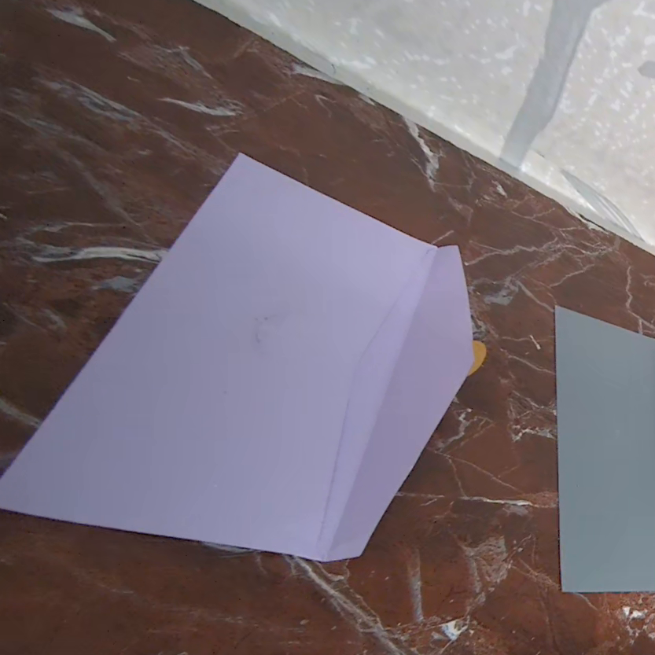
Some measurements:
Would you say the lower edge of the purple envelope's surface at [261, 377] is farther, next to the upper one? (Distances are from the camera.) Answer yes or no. No
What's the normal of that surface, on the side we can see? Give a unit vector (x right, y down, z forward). x=0.13, y=-0.56, z=-0.82
